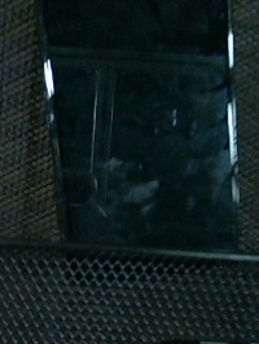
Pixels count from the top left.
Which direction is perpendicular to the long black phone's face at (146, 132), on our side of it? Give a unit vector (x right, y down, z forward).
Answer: (0.17, -0.05, -0.98)
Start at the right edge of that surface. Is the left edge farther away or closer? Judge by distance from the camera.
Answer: closer
